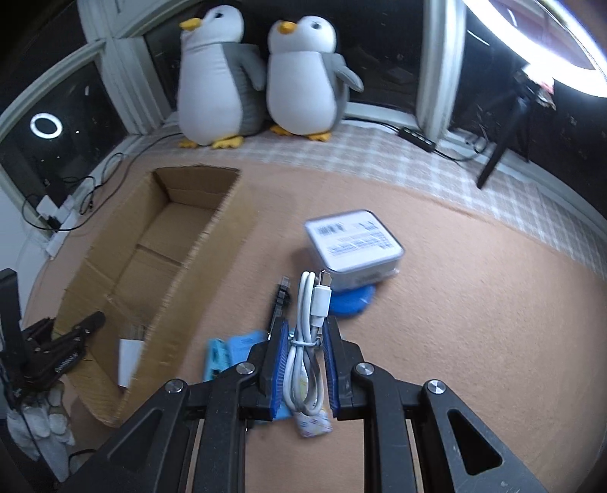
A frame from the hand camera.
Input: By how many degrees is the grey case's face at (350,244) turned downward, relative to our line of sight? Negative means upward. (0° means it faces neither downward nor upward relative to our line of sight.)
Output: -48
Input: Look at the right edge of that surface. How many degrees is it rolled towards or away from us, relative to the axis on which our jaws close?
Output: 3 deg towards
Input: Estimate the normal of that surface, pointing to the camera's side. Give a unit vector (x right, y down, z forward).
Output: [-0.06, -0.73, -0.68]
